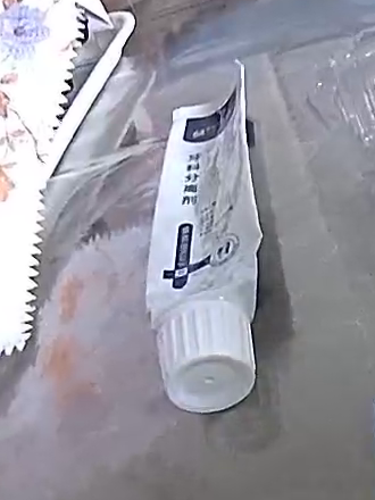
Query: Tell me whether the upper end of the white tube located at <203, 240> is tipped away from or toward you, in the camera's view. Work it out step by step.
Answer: Ends: upper <212, 68>; lower <209, 413>
Axis, lower to upper (right, down, forward): (0.01, -0.55, 0.84)
Result: Away from me.
